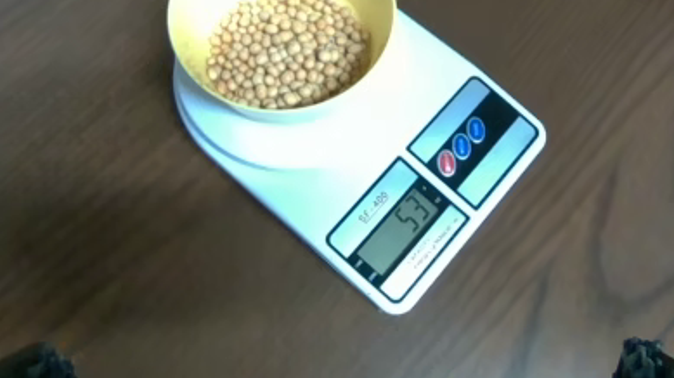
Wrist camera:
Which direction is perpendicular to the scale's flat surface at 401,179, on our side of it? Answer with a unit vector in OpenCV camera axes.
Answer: (0.07, -0.25, -0.97)
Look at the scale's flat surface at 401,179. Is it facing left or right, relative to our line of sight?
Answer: right
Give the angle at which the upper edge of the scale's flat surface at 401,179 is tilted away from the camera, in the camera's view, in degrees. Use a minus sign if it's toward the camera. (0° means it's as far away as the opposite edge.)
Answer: 16
